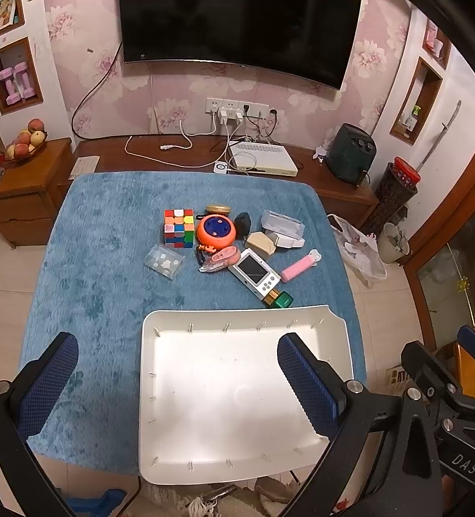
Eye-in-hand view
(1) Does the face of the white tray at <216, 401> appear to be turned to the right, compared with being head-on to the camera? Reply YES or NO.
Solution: YES
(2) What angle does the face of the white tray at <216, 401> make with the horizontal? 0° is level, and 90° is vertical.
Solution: 0°
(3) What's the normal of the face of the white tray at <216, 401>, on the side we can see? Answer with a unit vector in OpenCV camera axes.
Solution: (0.22, -0.52, -0.83)
